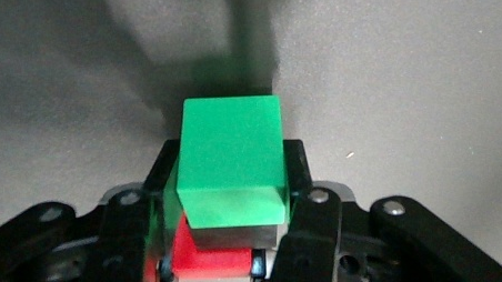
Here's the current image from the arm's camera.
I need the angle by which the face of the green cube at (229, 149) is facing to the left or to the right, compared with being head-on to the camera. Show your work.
Normal (right, down, forward): (-0.05, -0.50, -0.87)
Result: to the left by 6 degrees

